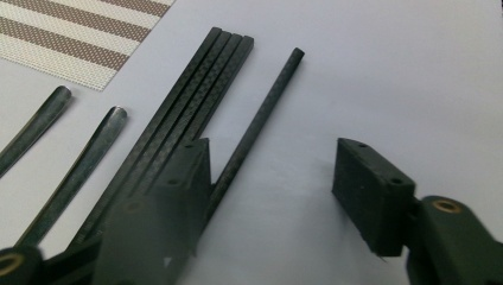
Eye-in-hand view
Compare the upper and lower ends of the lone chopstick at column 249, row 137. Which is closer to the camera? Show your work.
Ends: lower column 200, row 225; upper column 299, row 49
Axis, upper to lower (right, down, forward): [-0.45, 0.81, -0.38]
Result: lower
